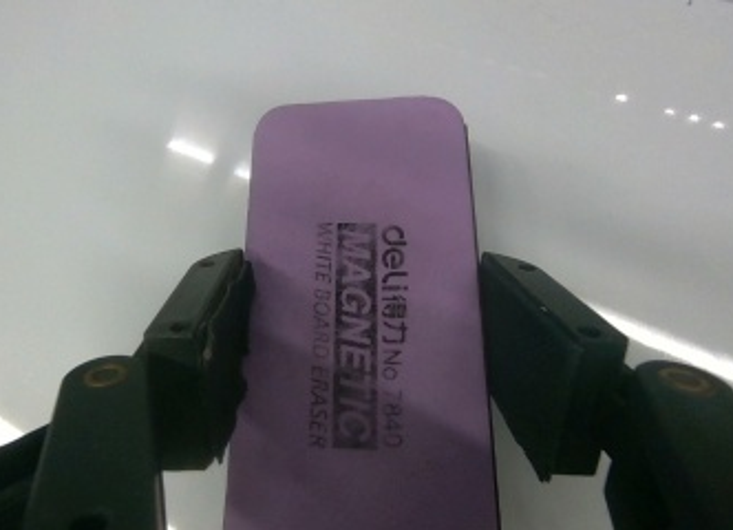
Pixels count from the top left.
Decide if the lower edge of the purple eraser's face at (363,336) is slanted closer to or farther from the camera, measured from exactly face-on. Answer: Closer
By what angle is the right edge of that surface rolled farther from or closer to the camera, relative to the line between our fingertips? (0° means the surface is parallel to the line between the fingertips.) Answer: 6 degrees closer
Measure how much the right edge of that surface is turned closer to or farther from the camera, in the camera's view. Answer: 0 degrees
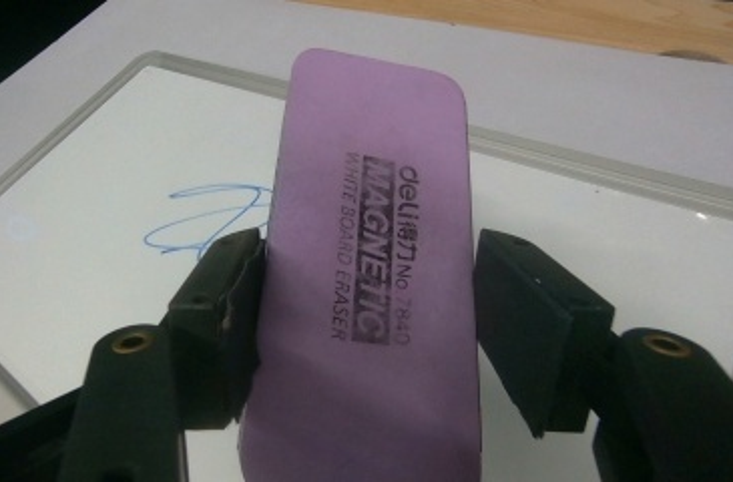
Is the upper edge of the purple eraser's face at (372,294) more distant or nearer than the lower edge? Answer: More distant
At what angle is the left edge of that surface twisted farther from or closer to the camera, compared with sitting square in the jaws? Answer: 3 degrees closer
